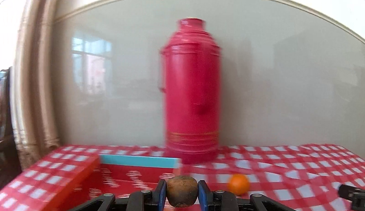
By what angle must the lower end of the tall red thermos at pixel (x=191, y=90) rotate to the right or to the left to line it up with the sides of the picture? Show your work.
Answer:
Ends: lower (x=189, y=163); upper (x=191, y=17)
Result: turn it 1 degree right
